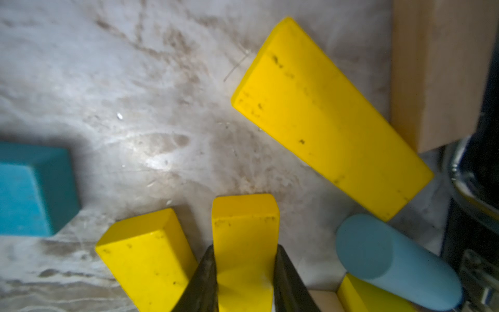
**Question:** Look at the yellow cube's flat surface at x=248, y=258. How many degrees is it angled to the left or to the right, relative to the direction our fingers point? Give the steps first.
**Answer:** Normal (right, down, forward): [0.09, 0.36, -0.93]
Fingers: [-0.01, -0.45, 0.89]
Result: 5° to the right

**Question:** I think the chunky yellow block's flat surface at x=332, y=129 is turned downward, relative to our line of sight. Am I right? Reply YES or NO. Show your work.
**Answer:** Normal (right, down, forward): [0.13, 0.38, -0.91]
Result: YES

